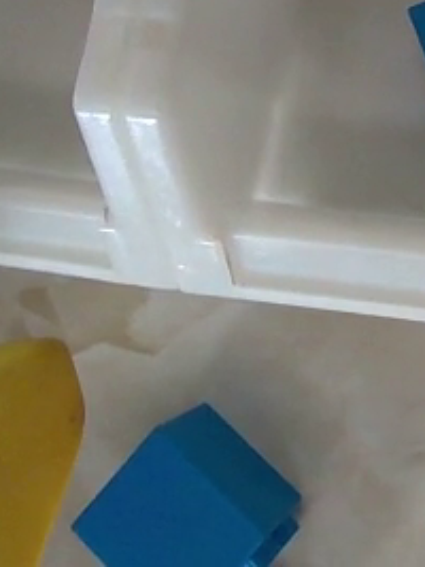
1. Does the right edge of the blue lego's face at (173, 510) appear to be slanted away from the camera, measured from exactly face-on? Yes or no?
no
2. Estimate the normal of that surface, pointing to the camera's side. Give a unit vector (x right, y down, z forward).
(-0.36, 0.03, -0.93)
